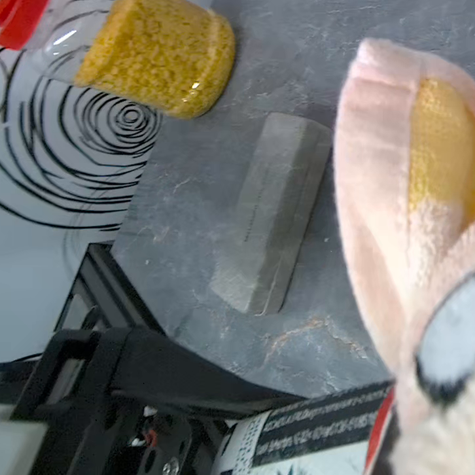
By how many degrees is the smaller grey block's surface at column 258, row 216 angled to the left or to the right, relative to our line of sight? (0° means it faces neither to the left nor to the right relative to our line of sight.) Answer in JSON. {"direction": "left", "degrees": 56}
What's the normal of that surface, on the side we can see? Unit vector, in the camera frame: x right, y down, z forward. x=-0.84, y=-0.14, z=-0.52
